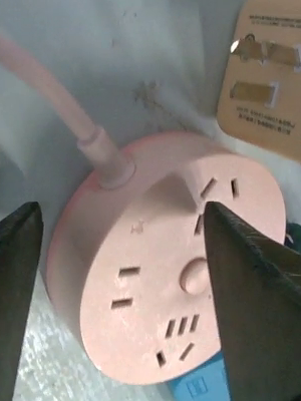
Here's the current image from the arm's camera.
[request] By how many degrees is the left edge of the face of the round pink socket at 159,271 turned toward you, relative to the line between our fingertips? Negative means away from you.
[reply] 30
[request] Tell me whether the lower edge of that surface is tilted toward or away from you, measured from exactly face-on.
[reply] away
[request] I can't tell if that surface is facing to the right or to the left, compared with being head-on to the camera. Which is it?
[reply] right
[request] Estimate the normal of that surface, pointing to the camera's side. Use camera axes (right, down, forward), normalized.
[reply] x=0.55, y=0.38, z=-0.75
